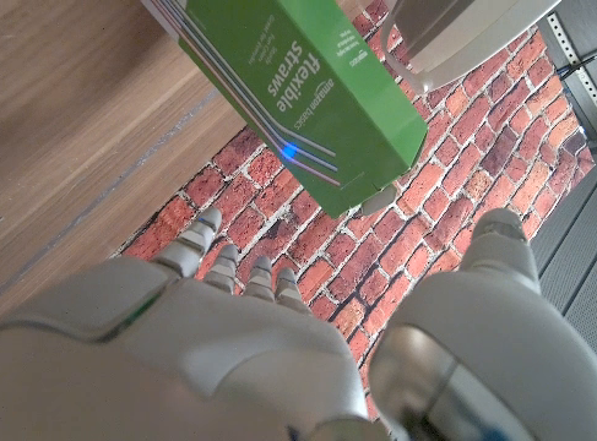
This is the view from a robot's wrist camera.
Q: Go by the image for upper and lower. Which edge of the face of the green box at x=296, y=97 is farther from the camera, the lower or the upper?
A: Lower
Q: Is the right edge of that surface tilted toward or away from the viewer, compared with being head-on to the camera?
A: Toward
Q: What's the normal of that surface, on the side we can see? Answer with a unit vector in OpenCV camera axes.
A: x=-0.50, y=0.59, z=-0.63
